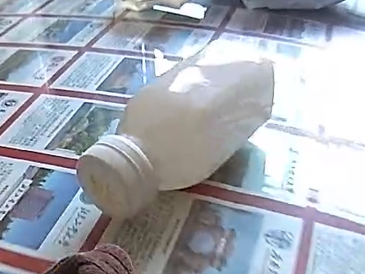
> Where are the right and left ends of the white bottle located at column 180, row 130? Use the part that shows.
column 271, row 60 and column 89, row 201
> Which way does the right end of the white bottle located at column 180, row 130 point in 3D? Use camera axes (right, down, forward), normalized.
x=0.66, y=-0.52, z=0.54
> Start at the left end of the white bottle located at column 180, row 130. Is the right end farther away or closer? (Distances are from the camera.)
Farther away.
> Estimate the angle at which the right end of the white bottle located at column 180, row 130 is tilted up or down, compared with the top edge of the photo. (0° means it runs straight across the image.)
38° up.
